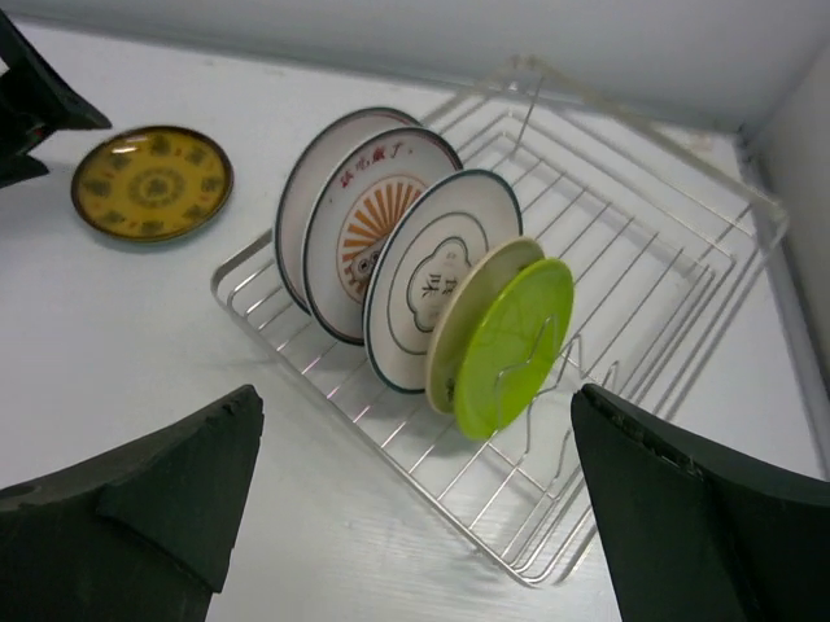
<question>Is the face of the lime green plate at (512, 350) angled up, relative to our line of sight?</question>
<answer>no</answer>
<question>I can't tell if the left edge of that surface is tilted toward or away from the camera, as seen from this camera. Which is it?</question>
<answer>toward</answer>
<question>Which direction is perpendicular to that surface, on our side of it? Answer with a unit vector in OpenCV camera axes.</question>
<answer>[0.68, 0.36, -0.64]</answer>
